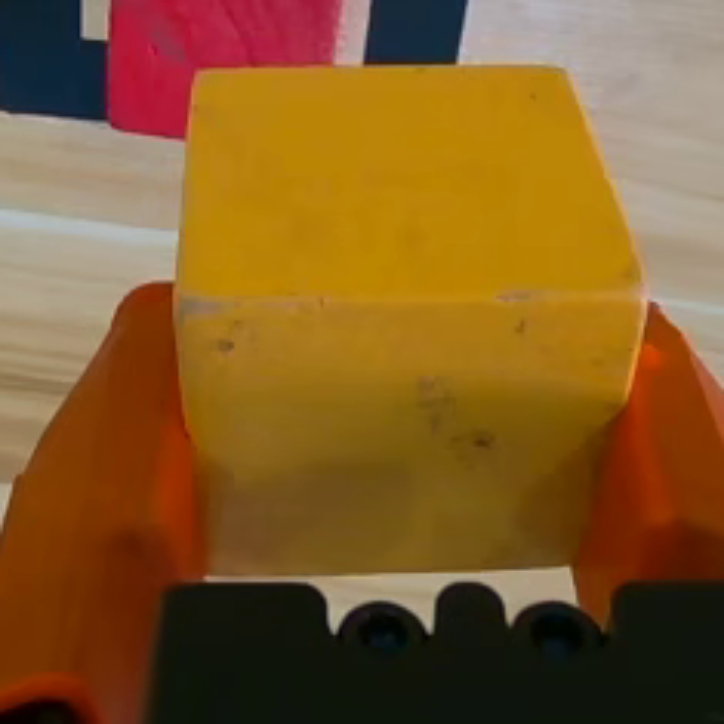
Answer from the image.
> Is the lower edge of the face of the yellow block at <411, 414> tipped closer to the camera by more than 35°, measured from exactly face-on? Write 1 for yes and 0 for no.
0
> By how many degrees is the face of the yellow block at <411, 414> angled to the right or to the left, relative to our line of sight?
Right by 7°
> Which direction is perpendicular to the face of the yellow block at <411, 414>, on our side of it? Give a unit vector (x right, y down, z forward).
(0.06, 0.68, -0.73)
